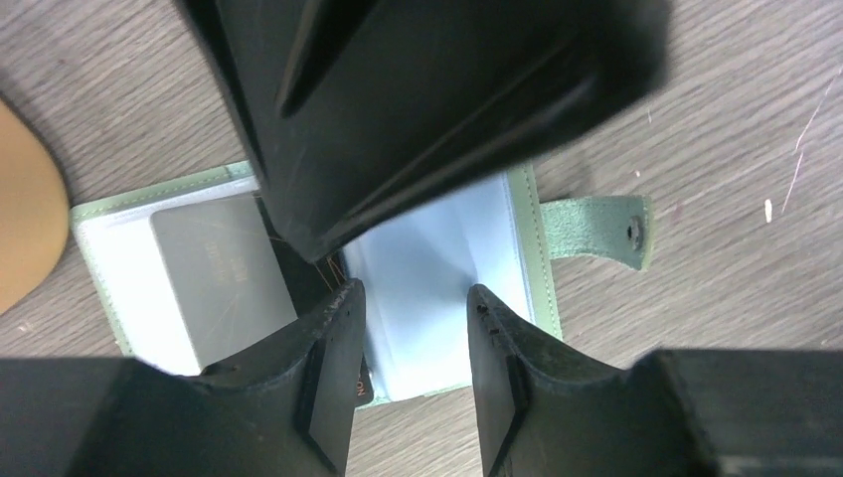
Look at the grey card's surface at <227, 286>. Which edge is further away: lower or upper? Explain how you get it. Normal (right, down, forward): [0.13, 0.22, -0.97]
Result: lower
